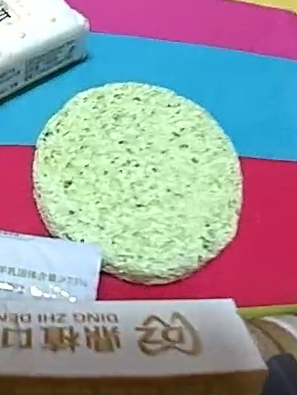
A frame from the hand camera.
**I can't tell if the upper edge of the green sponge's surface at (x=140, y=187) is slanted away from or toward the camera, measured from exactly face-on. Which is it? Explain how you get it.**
Normal (right, down, forward): x=0.28, y=-0.42, z=-0.87
Result: away

